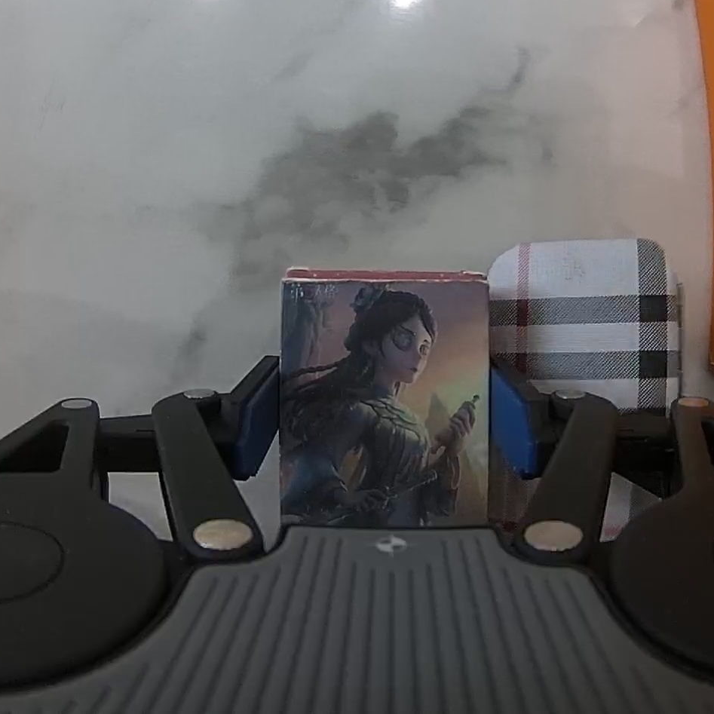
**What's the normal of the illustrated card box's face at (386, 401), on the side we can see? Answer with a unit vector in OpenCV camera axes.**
x=-0.04, y=0.00, z=-1.00

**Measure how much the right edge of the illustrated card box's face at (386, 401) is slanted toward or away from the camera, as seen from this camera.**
0 degrees

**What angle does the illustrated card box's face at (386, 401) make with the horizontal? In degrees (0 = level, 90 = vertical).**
11 degrees

